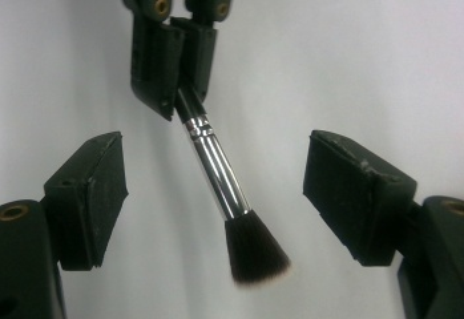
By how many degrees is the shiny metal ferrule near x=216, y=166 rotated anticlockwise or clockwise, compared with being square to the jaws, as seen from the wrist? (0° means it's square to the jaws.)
anticlockwise by 27 deg
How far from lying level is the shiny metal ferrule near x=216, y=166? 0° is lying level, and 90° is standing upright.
2 deg
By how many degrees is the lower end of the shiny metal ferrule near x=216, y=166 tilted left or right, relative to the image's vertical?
right by 25 deg
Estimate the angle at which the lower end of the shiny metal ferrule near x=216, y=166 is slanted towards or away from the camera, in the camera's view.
towards by 1 deg
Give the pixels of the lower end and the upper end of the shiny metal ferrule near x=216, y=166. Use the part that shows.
x=239, y=215 and x=193, y=117
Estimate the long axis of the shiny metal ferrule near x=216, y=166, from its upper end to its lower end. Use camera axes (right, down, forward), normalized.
[0.42, 0.91, -0.01]
